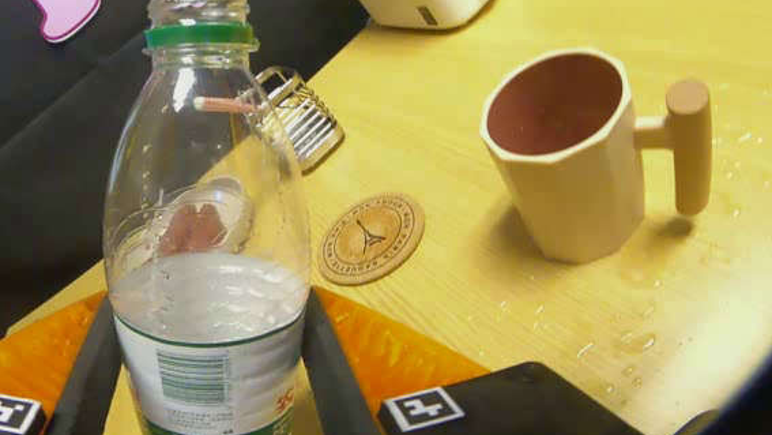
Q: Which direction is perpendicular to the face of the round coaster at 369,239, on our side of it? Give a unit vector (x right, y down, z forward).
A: [-0.41, -0.60, -0.68]
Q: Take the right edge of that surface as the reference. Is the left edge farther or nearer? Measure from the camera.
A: Farther
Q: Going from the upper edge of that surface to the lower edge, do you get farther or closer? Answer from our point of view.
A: Closer
